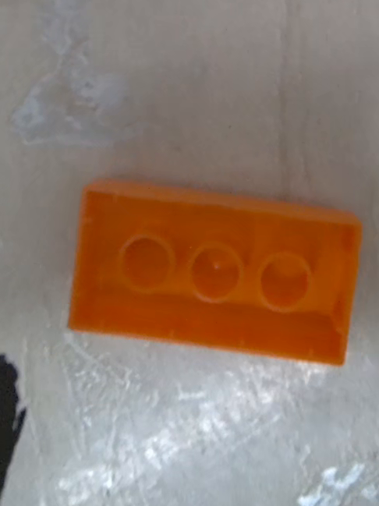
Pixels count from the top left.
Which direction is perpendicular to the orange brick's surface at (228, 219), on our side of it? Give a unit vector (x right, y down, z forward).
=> x=-0.17, y=0.34, z=-0.92
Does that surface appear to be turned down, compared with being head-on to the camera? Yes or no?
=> Yes
